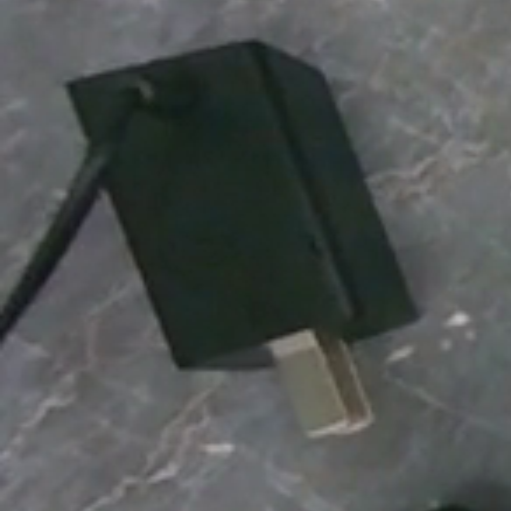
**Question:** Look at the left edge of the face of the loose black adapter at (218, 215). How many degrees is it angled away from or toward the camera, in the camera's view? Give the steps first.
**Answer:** Normal (right, down, forward): [-0.31, -0.05, -0.95]
Result: away by 19 degrees

